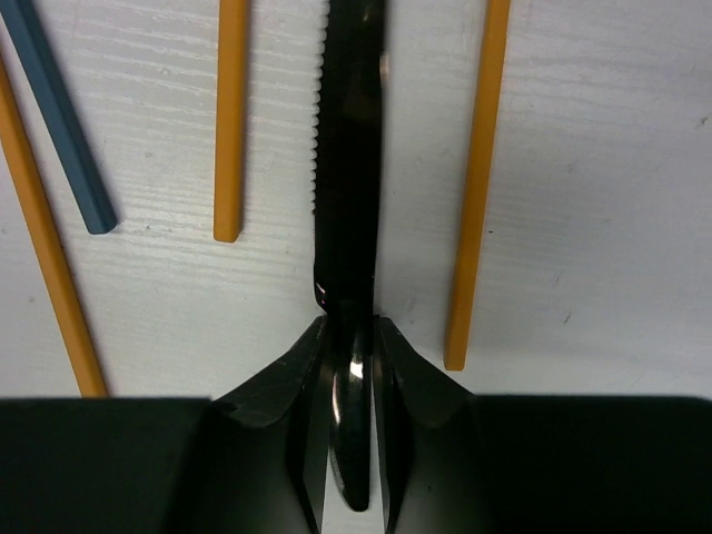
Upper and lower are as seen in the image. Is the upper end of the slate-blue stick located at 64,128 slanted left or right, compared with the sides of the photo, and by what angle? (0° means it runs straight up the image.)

22 degrees left

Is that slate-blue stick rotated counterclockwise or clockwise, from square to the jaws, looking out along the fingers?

Counterclockwise

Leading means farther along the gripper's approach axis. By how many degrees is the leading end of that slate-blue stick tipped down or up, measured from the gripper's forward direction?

66 degrees up

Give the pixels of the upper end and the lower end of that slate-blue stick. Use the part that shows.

11,0 and 105,233

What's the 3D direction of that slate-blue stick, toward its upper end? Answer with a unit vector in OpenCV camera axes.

[-0.14, -0.90, -0.41]

